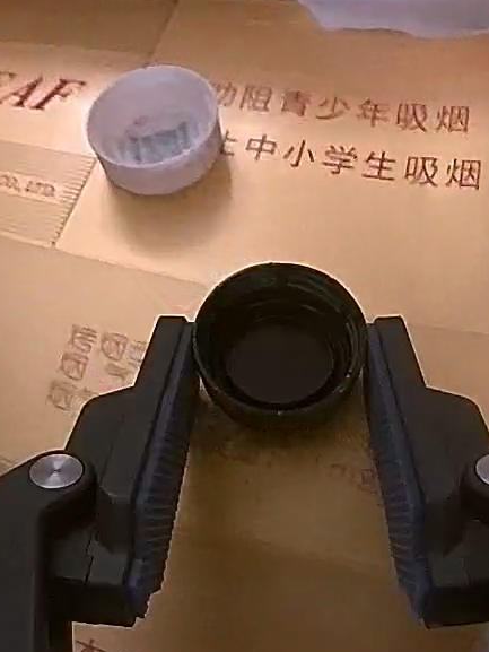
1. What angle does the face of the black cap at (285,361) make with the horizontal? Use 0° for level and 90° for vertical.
20°
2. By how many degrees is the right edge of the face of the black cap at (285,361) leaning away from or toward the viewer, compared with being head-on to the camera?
toward the viewer by 7°
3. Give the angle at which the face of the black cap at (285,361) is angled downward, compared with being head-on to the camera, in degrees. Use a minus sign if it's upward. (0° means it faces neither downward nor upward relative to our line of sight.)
3
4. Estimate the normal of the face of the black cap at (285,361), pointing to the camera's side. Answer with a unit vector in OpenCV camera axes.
(-0.18, 0.00, -0.98)
